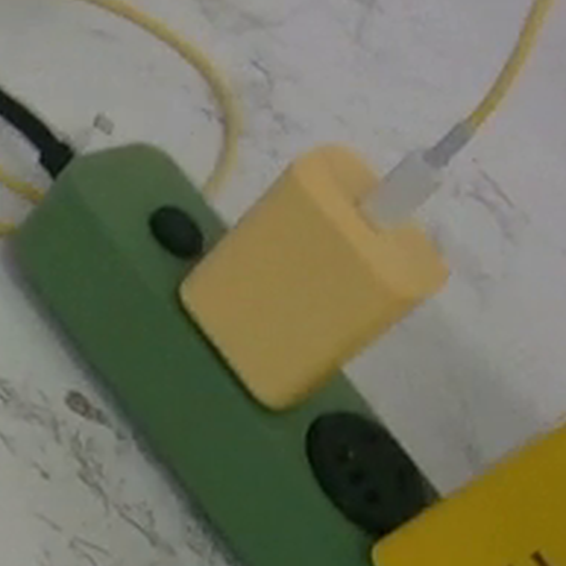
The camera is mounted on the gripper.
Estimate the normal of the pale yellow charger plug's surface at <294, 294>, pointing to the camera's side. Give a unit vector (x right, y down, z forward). [-0.44, 0.16, -0.88]
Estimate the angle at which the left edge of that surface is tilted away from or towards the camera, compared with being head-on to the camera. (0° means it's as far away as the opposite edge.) away by 26°
